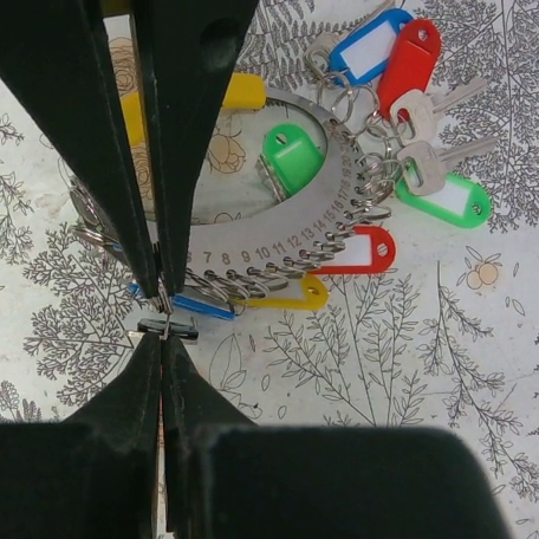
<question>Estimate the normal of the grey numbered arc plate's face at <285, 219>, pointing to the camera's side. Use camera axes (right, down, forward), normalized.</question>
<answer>(0.42, -0.45, -0.79)</answer>
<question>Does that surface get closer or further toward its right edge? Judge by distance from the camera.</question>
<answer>further</answer>
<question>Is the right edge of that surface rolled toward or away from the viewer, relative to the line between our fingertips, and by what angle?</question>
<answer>away from the viewer by 14 degrees</answer>
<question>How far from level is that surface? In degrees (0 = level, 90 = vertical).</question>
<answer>27 degrees</answer>
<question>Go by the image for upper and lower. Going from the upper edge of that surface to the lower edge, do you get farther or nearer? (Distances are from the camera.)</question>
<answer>nearer</answer>
